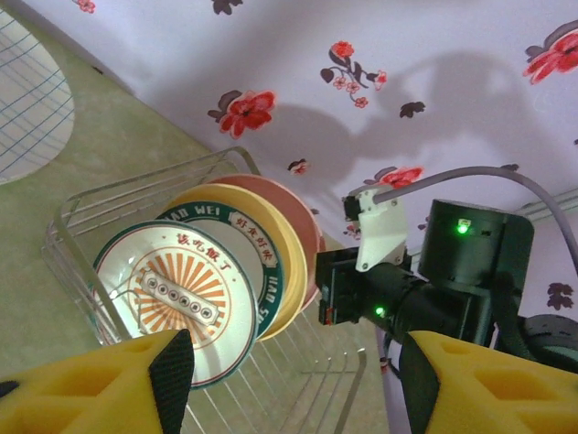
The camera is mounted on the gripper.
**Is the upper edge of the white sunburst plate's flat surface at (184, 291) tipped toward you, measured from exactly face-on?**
Yes

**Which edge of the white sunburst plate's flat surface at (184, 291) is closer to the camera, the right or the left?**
The right edge

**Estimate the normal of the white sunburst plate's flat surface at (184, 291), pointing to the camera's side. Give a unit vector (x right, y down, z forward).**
(-0.15, 0.17, -0.97)

